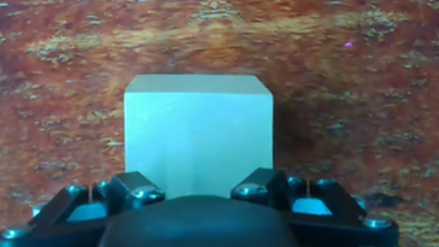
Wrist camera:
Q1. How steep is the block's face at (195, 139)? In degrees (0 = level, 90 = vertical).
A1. 2°

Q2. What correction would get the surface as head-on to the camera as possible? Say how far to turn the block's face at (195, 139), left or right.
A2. turn it right by 3°

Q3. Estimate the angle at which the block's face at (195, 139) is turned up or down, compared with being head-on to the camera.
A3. down by 11°

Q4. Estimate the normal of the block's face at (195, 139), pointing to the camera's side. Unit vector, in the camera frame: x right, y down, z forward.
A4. [-0.01, 0.17, -0.99]

